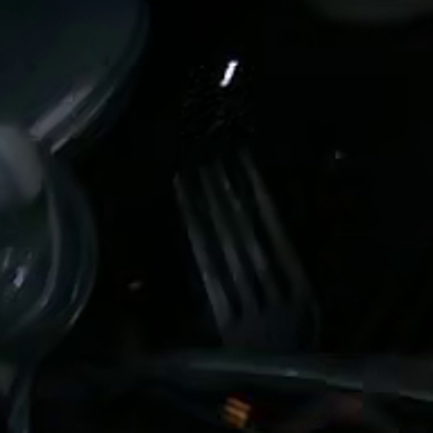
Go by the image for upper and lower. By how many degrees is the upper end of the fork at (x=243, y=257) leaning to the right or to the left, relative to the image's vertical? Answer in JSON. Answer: {"direction": "left", "degrees": 20}
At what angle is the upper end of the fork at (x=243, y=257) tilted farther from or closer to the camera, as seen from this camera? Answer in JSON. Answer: {"direction": "farther", "degrees": 48}
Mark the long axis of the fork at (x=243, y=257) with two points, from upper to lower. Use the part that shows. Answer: (x=207, y=157) and (x=279, y=353)
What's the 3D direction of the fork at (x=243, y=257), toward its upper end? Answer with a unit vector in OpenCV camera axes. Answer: [-0.20, -0.61, 0.76]
